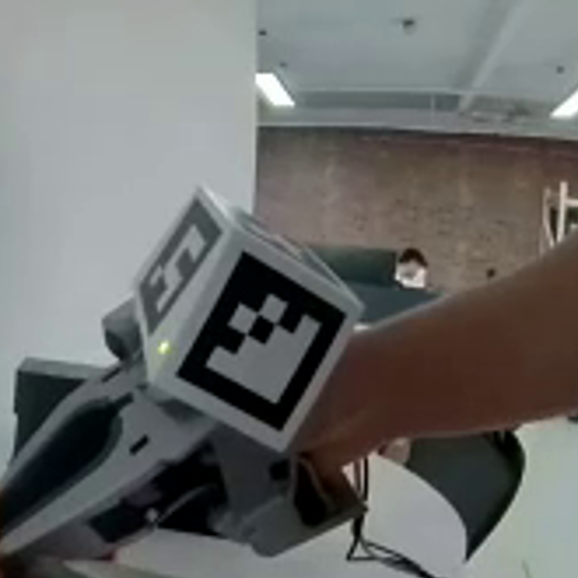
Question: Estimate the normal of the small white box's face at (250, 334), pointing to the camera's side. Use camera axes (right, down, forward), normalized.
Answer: x=0.50, y=0.12, z=-0.86

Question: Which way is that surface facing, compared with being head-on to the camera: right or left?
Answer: Right

